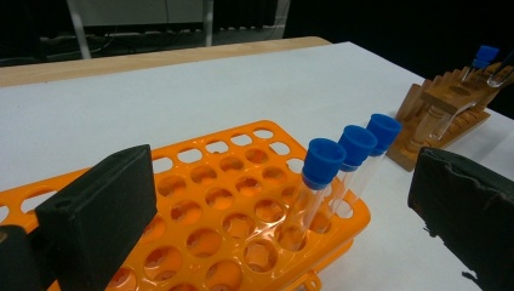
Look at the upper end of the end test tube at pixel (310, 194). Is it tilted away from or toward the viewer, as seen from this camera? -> Toward the viewer
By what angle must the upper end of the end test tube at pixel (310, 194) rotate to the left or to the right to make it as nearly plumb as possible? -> 0°
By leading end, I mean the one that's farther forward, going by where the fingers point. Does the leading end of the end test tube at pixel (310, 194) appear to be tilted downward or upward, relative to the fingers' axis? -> Downward
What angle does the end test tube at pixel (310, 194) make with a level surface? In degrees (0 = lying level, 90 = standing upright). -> 87°
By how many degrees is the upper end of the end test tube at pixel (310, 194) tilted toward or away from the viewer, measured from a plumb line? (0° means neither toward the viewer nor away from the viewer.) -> 3° toward the viewer
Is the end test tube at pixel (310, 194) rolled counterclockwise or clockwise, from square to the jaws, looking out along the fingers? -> Clockwise
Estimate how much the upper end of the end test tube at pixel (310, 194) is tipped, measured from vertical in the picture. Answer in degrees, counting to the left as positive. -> -24
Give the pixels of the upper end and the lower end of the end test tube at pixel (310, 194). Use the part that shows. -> (333, 142) and (285, 248)
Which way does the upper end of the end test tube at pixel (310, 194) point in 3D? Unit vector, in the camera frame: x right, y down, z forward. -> [0.13, -0.73, -0.68]
